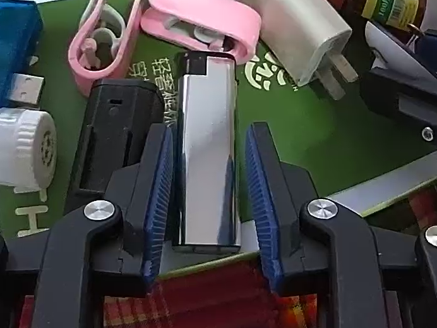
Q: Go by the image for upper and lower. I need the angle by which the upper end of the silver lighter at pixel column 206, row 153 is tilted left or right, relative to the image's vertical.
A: Left by 1°.
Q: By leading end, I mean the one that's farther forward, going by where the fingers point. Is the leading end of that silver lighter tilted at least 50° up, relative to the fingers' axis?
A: No.
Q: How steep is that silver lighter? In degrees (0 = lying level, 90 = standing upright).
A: 1°.
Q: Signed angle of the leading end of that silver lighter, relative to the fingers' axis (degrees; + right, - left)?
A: -1
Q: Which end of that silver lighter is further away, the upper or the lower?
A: Upper.
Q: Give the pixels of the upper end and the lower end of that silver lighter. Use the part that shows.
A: column 204, row 51 and column 209, row 254
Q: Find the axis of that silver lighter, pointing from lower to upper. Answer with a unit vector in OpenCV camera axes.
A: (-0.04, -0.94, 0.35)
